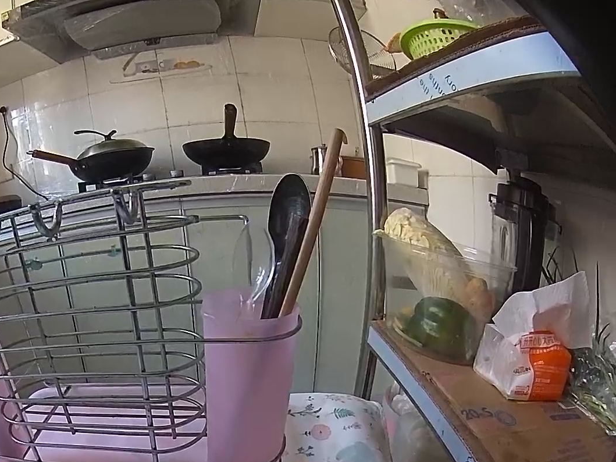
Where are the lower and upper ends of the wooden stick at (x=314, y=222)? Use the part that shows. (x=284, y=316) and (x=338, y=129)
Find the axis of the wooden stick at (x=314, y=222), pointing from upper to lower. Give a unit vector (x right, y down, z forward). x=-0.32, y=0.94, z=-0.10
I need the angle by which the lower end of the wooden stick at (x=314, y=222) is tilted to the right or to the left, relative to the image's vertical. 16 deg left
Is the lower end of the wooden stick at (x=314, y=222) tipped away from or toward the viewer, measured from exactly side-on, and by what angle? 8 deg toward
